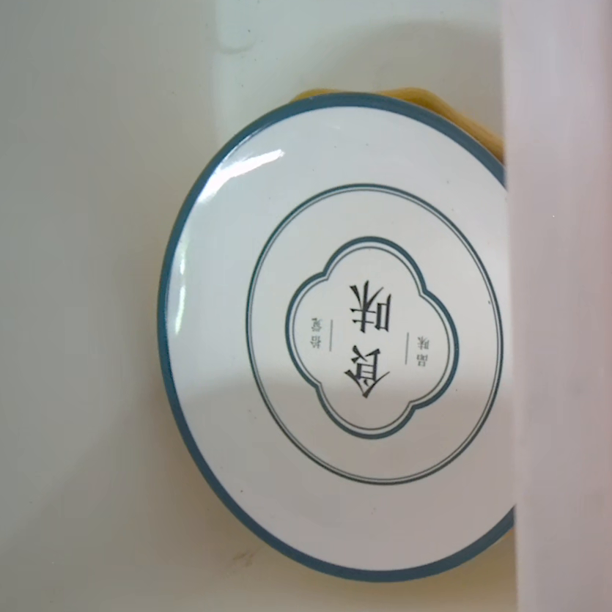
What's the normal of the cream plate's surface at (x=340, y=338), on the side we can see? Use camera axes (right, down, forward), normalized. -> x=-0.63, y=0.04, z=-0.78
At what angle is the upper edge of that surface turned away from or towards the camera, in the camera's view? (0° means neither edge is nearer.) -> towards by 6°
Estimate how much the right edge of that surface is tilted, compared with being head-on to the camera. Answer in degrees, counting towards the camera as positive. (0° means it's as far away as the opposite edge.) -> 36
